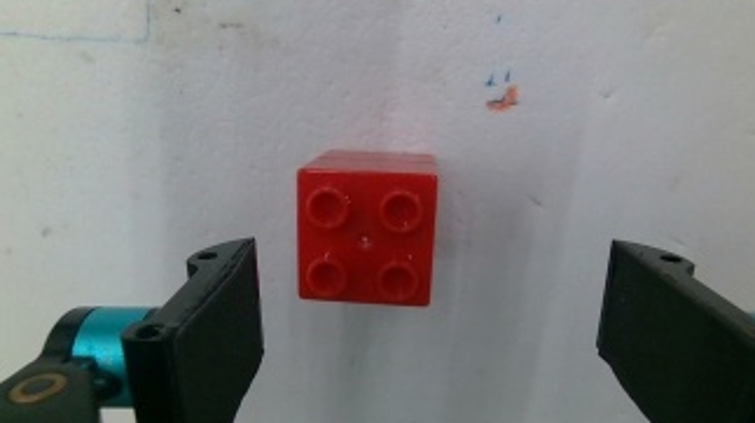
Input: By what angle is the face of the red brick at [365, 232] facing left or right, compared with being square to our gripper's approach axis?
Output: left by 5°
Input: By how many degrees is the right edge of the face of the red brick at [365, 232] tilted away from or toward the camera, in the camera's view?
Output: toward the camera by 6°
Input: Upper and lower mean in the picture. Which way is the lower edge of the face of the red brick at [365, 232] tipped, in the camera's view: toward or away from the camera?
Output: away from the camera
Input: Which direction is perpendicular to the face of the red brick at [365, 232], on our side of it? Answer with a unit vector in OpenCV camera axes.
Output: (-0.09, 0.19, -0.98)
